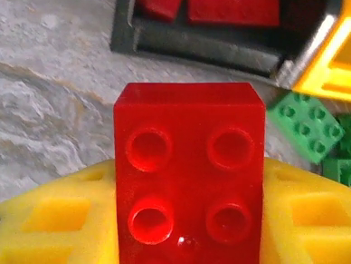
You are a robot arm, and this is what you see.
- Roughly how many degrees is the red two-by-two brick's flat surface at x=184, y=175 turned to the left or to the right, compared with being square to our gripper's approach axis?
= 1 degree right
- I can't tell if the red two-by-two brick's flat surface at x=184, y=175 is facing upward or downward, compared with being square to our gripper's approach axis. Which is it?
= up
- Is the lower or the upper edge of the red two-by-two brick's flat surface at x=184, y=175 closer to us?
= upper
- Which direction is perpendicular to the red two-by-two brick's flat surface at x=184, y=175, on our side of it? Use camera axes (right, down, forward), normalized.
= x=-0.01, y=0.30, z=-0.95
